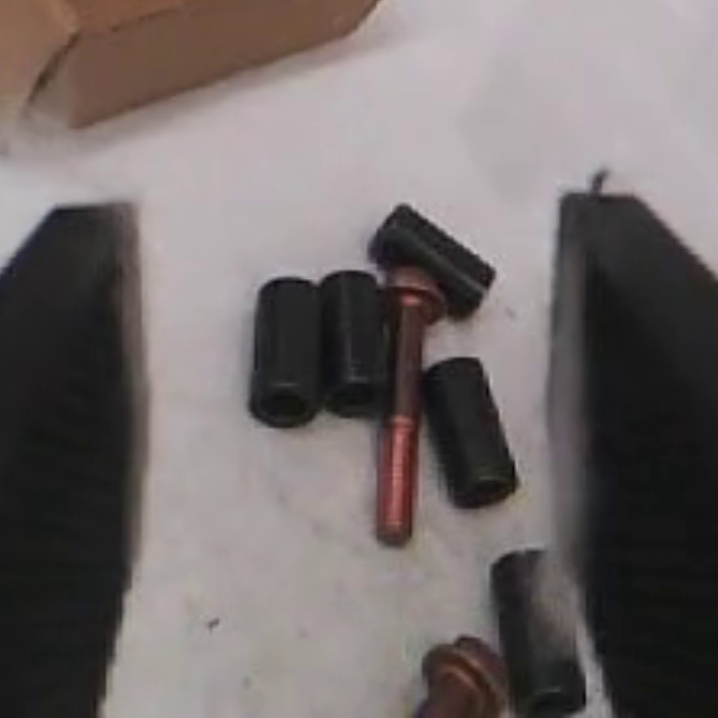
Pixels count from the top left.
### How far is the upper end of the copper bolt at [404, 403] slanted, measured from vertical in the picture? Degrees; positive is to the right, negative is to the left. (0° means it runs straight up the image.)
5

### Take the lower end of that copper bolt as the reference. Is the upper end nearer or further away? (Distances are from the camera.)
further away

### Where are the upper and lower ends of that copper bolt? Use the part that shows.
[415, 269] and [392, 545]

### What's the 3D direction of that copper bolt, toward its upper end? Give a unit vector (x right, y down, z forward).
x=0.10, y=-0.84, z=0.54

